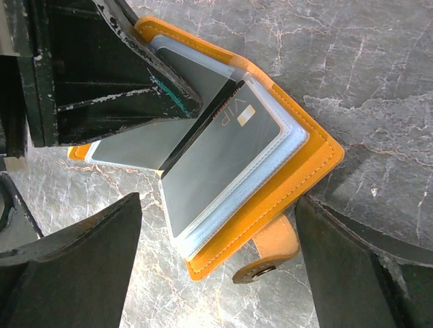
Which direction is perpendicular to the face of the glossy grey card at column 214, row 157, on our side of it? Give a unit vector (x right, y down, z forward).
[-0.70, -0.36, -0.62]
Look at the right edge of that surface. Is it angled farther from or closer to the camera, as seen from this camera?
closer to the camera
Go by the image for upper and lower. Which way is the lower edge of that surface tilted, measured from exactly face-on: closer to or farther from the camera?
closer to the camera
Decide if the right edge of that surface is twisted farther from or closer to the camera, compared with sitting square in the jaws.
closer to the camera
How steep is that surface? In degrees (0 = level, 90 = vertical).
22 degrees
